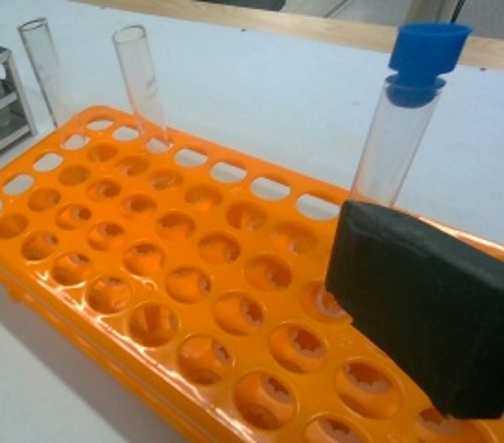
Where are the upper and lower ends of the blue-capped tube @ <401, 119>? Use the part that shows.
<438, 23> and <371, 202>

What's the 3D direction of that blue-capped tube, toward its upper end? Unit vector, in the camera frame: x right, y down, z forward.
(0.10, -0.75, -0.65)

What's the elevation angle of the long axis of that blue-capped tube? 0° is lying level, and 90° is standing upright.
84°

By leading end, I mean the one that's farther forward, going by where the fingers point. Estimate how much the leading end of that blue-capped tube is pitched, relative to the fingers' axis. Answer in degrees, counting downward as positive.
67

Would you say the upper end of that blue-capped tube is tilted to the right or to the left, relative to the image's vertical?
To the right

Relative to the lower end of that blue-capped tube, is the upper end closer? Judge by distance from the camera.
Yes

